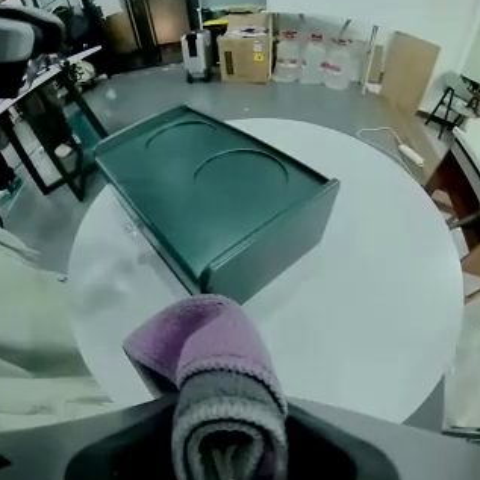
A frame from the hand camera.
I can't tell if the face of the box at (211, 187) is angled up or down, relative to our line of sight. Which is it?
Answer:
Up.
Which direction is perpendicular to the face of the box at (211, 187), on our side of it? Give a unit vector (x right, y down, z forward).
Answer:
[-0.05, -0.59, -0.81]
